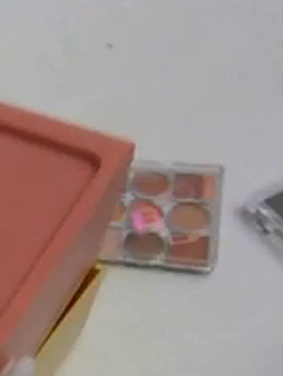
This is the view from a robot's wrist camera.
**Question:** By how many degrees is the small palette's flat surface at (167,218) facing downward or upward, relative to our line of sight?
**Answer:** 36° up

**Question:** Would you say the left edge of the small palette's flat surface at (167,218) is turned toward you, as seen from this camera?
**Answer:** yep

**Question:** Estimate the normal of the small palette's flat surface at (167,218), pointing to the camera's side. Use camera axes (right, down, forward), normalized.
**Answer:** x=0.18, y=-0.61, z=-0.77

